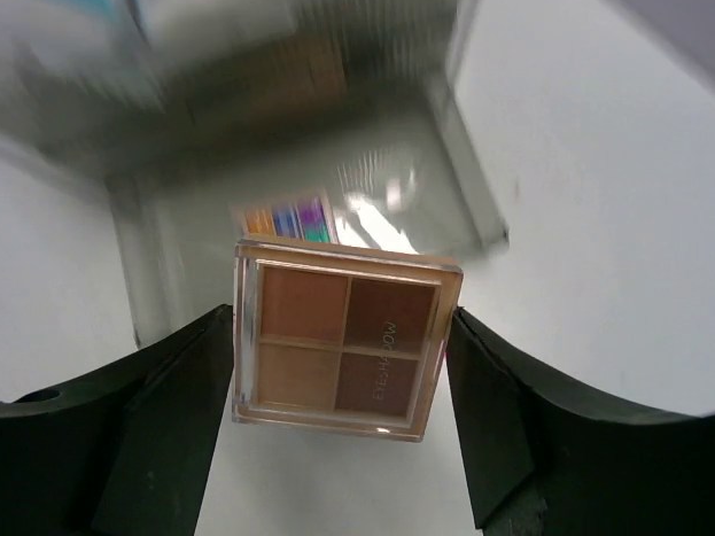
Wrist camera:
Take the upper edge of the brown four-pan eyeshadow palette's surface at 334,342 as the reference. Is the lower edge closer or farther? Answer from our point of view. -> farther
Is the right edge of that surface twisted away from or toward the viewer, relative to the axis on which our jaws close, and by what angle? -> 1° away
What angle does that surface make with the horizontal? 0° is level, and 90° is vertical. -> 30°
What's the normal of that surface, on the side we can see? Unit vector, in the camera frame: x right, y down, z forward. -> [0.01, 0.37, -0.93]
